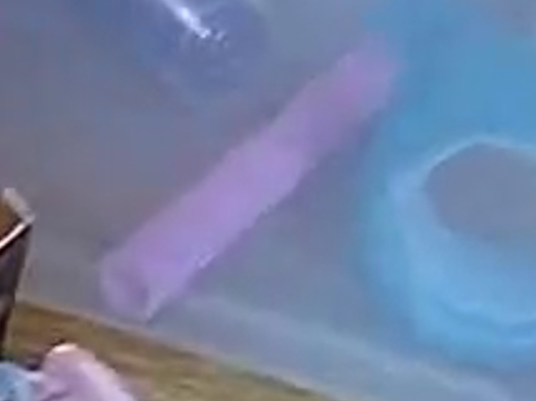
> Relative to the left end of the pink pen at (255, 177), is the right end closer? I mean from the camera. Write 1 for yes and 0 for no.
1
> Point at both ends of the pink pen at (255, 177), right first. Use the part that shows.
(401, 45) and (105, 308)
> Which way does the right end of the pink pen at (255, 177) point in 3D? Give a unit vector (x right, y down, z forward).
x=0.63, y=-0.52, z=-0.58
